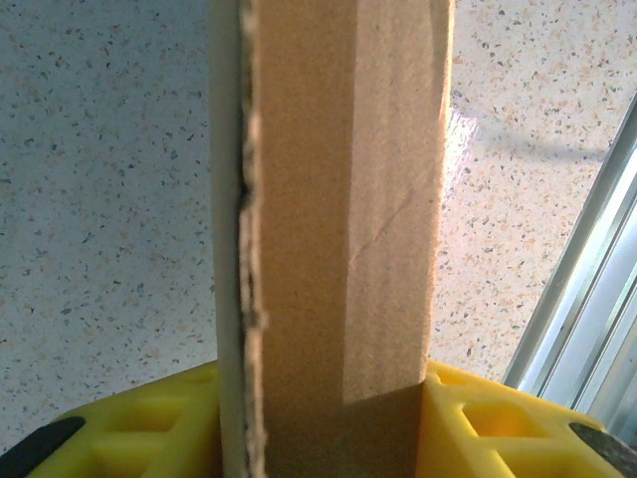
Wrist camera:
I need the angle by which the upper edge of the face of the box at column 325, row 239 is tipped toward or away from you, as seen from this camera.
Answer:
toward by 10°
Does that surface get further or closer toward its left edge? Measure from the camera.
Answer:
closer
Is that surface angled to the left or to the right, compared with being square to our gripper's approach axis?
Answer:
right
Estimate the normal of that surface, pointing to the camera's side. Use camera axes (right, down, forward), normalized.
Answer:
x=0.26, y=0.16, z=-0.95
